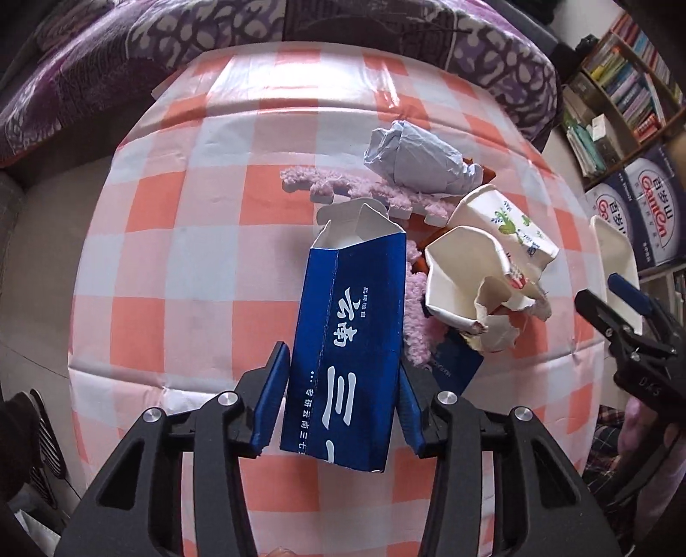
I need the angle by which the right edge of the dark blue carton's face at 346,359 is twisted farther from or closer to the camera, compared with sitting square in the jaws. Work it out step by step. Normal (right, down, forward): (-0.44, -0.36, -0.82)
Line between the fingertips: (1.00, 0.01, 0.03)
Result: 28 degrees closer to the camera
